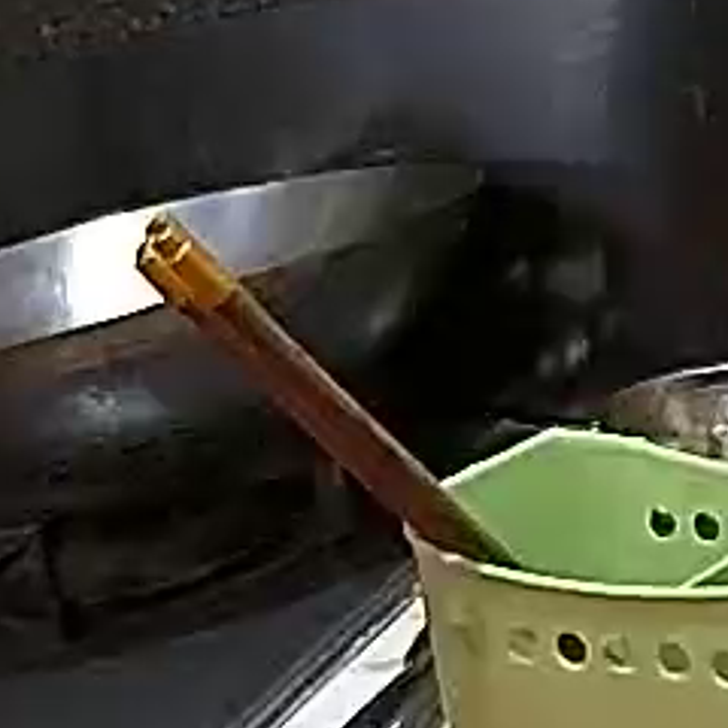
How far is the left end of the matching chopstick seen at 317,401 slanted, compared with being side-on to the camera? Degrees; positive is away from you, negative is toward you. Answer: -20
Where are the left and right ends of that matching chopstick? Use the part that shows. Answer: 142,230 and 495,572
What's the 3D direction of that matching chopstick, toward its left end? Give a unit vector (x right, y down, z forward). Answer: (-0.67, -0.66, -0.34)
